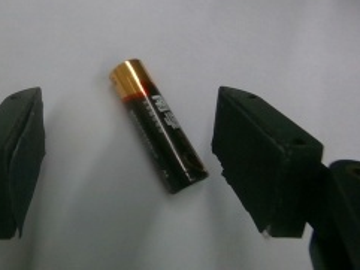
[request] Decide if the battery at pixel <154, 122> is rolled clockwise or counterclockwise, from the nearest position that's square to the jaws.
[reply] CCW
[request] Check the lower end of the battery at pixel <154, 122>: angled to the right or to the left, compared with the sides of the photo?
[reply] right
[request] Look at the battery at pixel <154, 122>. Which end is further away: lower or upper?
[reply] upper
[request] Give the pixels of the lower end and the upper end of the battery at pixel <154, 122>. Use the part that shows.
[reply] <187, 187> and <123, 62>
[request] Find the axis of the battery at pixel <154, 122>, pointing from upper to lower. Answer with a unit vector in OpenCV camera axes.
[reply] [0.45, 0.88, -0.15]
